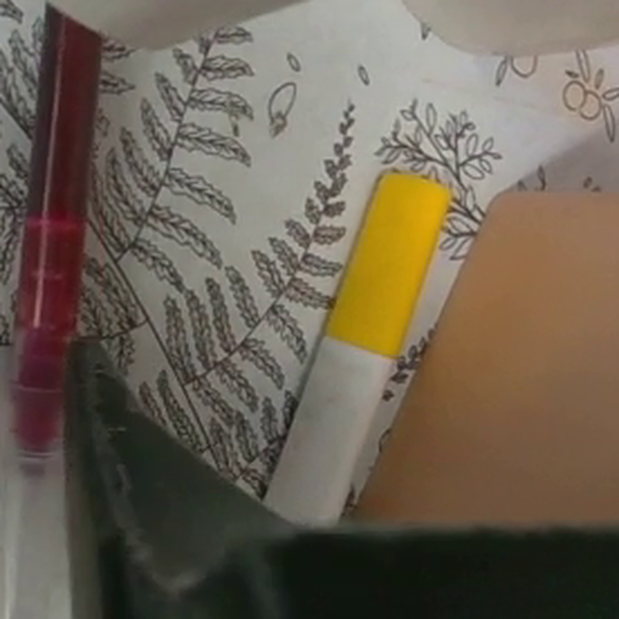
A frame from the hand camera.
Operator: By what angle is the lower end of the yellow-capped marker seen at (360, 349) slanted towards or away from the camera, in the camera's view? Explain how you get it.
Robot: Ends: lower (296, 521); upper (423, 177)
Axis, upper to lower (right, down, forward): [-0.34, 0.94, -0.03]
Result: 1° towards the camera
